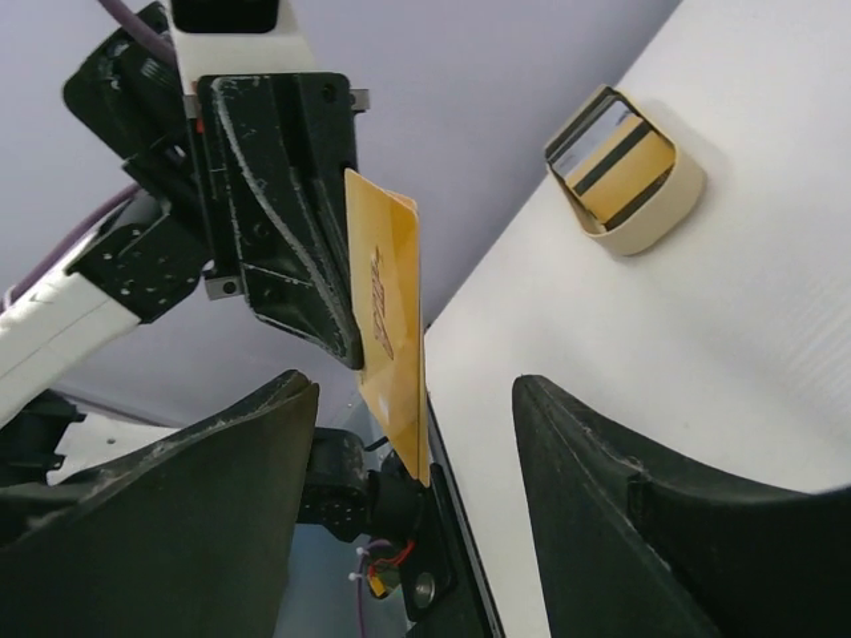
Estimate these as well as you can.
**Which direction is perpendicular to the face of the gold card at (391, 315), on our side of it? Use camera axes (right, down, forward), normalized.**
x=-0.88, y=0.20, z=-0.42

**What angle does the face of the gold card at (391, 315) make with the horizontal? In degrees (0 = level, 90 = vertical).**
36 degrees.

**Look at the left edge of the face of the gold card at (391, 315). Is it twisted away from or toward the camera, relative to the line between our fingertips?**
Away.

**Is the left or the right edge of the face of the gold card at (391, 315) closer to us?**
Right.

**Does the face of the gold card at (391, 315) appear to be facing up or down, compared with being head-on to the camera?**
Down.

